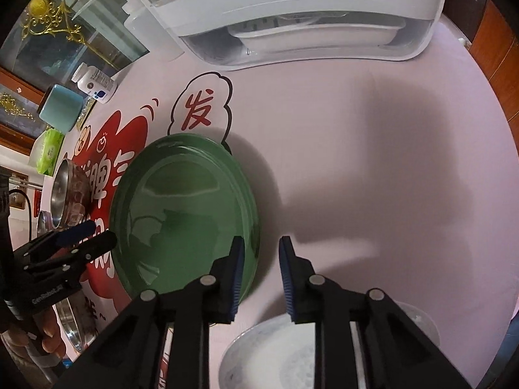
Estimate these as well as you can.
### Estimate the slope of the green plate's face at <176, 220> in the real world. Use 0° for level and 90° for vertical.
2 degrees

